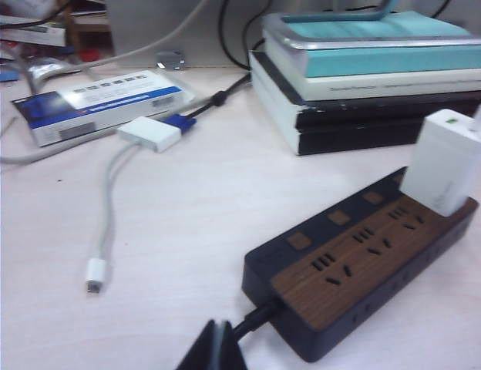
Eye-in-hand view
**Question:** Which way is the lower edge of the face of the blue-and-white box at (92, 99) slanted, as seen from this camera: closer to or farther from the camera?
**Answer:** Closer to the camera

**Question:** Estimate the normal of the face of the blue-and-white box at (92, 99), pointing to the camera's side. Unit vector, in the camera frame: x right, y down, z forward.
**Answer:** (0.04, -0.79, -0.61)

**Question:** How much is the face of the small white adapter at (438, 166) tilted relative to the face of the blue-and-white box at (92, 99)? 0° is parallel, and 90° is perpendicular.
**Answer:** 88°

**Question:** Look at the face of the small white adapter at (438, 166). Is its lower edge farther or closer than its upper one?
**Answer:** Farther

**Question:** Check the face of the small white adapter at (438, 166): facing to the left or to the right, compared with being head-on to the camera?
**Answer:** To the left

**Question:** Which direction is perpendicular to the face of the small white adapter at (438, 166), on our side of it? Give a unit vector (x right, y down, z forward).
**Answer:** (-0.79, 0.31, -0.52)

